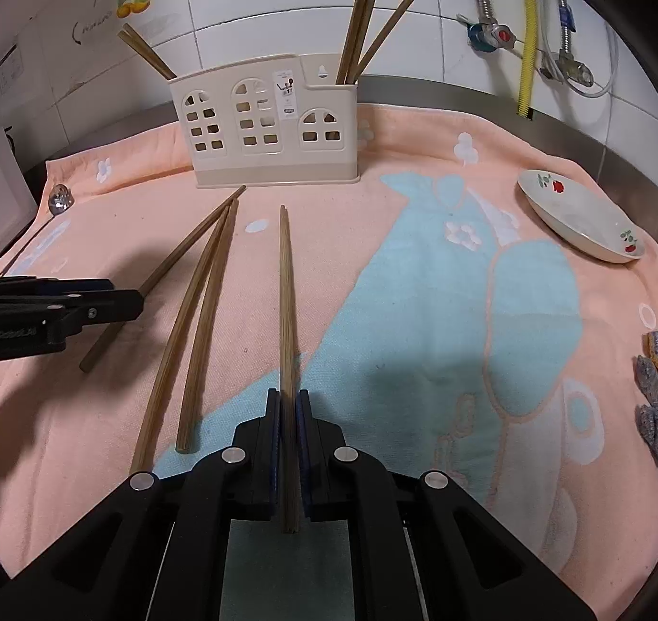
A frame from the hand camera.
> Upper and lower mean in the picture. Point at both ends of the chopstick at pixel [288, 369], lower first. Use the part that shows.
[291, 532] and [284, 205]
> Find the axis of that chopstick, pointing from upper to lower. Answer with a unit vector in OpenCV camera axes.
x=0.11, y=0.72, z=-0.68
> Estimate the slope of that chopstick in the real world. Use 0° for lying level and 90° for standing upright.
1°
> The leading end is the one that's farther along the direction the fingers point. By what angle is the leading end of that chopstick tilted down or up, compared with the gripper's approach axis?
up by 34°
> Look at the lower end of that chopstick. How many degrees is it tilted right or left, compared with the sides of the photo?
right by 1°
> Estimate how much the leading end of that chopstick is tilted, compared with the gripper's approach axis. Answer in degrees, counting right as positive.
-1
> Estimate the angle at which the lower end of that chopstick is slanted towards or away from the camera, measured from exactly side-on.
towards by 46°
